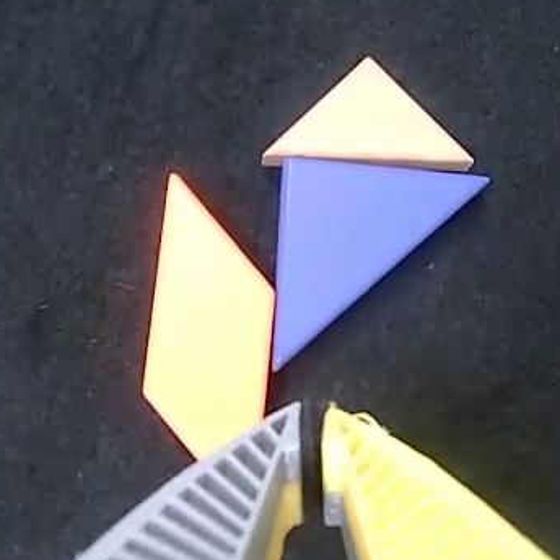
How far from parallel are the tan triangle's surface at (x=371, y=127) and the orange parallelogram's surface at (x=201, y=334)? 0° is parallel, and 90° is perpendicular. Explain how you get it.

Normal (right, down, forward): (0.01, -0.16, -0.99)
Other normal: (-0.17, -0.09, -0.98)
Result: 11°

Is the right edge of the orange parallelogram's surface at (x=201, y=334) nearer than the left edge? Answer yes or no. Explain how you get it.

Normal (right, down, forward): (-0.17, -0.09, -0.98)
Result: yes

